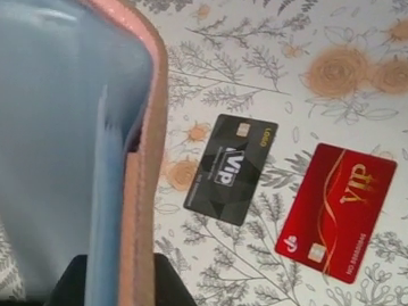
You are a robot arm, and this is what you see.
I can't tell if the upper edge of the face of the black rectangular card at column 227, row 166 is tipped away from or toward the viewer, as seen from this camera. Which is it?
Away from the viewer
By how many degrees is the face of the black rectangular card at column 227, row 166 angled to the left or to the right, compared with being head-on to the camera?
24 degrees to the left
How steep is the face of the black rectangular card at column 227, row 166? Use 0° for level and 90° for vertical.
0 degrees
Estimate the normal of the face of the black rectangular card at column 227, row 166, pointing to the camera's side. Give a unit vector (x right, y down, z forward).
(-0.42, -0.39, -0.82)
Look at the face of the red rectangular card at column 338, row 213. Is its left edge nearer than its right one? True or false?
False
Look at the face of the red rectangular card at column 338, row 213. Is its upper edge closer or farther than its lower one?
Farther
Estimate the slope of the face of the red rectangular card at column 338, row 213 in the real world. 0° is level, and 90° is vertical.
1 degree
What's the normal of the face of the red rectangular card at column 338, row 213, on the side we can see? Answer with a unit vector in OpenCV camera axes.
(-0.41, -0.39, -0.82)
